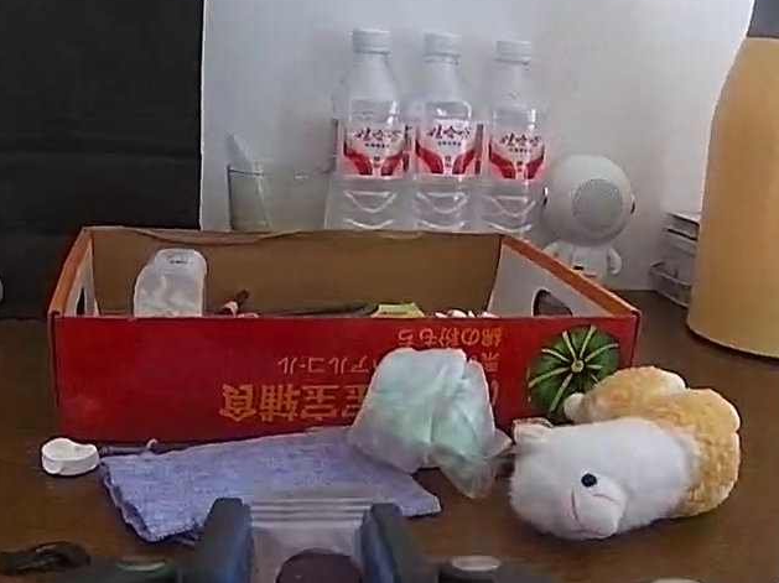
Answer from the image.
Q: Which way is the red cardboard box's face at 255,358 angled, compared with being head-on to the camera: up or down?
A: Down.
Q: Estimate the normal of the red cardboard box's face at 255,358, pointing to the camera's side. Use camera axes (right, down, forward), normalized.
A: (0.24, 0.30, -0.92)
